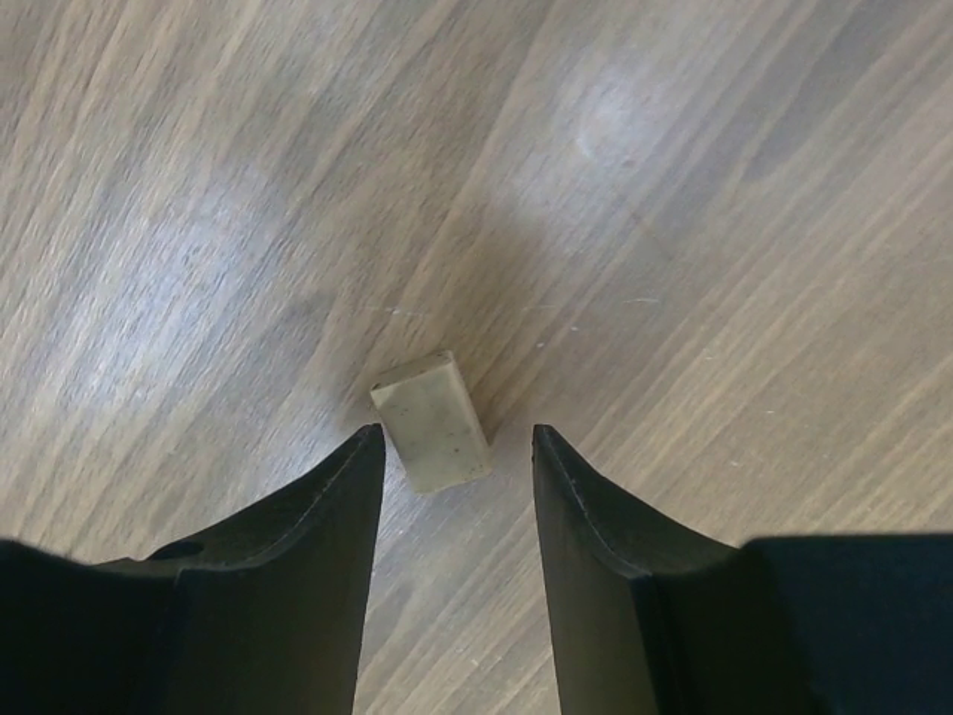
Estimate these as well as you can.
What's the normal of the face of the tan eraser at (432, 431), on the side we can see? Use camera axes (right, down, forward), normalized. [-0.01, 0.31, -0.95]
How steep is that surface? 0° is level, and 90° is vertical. 3°.
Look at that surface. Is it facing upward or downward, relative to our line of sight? Downward.
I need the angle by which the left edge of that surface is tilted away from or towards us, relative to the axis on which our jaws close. 0°.
